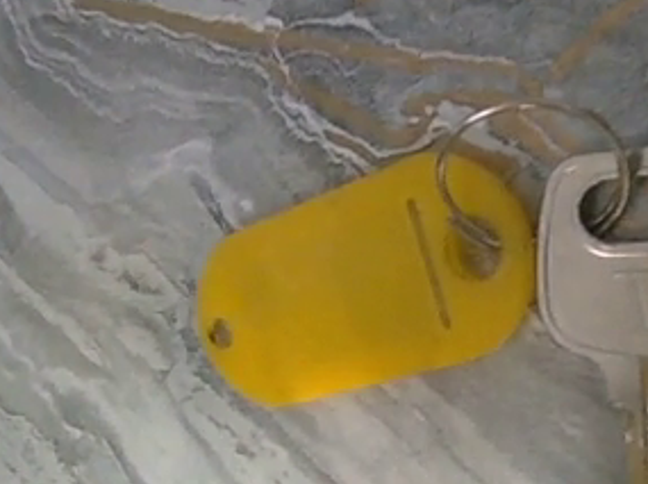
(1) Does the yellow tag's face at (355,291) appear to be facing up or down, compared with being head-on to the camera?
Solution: down
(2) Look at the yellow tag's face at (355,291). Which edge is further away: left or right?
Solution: left
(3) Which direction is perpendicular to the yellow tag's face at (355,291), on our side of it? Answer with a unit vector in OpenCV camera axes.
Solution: x=-0.59, y=0.11, z=-0.80
